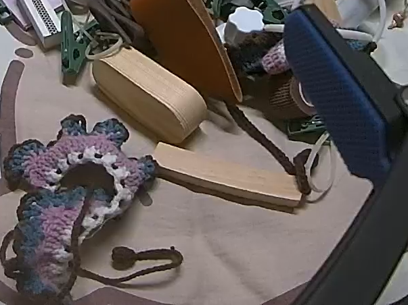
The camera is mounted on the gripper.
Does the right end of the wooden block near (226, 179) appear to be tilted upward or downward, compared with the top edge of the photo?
Down
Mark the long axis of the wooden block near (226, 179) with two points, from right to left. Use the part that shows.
(302, 195) and (151, 156)
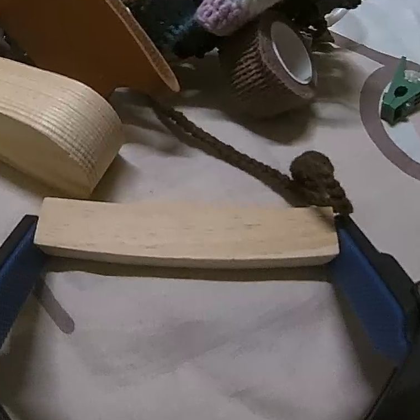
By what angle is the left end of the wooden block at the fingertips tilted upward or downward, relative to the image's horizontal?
Up by 4 degrees
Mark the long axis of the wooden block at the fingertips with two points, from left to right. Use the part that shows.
(37, 220) and (338, 238)
